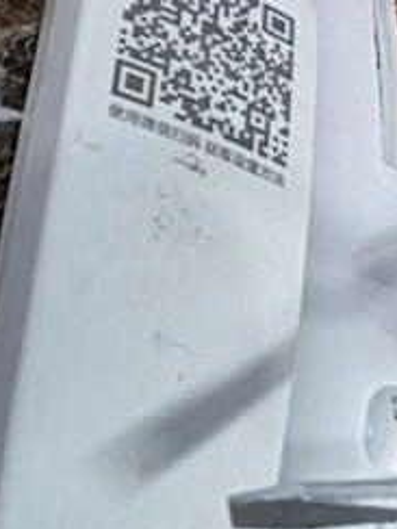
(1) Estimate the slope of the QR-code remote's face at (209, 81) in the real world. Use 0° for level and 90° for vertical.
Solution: 0 degrees
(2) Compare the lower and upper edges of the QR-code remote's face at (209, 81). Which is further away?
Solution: upper
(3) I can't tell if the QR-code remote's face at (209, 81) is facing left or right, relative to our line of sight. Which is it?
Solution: right
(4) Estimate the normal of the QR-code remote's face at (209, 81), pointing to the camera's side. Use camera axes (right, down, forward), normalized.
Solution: (0.54, -0.21, -0.82)
